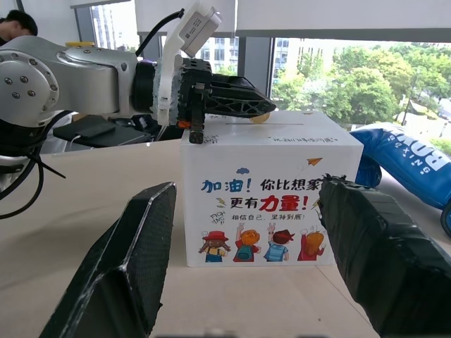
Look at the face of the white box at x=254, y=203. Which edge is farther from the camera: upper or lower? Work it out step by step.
Normal (right, down, forward): [-0.07, 0.37, -0.93]
Result: lower
